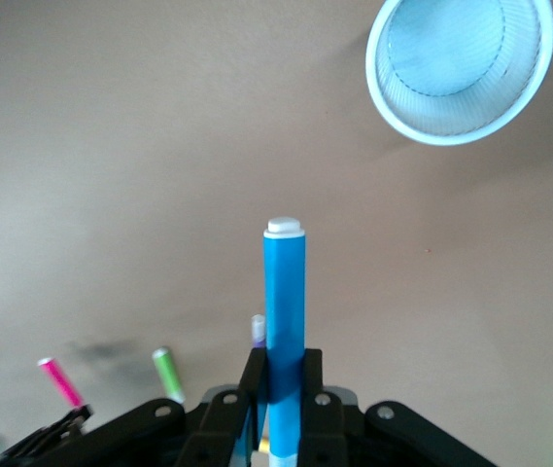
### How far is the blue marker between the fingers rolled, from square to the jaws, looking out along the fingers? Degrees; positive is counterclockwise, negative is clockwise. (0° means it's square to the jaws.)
-2

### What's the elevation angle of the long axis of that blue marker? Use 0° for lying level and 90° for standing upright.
19 degrees

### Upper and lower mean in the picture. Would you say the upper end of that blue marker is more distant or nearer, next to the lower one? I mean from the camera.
nearer

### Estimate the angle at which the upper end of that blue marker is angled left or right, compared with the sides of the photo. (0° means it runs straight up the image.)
0 degrees

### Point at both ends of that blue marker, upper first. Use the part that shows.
(285,217) and (284,466)

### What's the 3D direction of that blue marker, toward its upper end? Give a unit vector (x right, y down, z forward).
(0.00, -0.97, -0.24)

